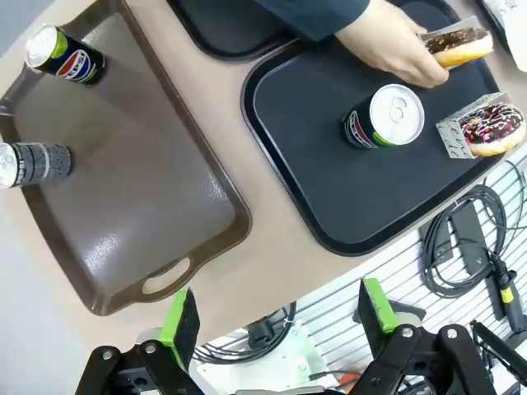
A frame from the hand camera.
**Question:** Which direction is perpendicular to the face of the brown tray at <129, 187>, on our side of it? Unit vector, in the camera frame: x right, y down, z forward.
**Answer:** [-0.04, 0.13, -0.99]

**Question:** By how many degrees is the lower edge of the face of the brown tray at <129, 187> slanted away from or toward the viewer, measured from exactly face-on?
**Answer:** 7 deg away

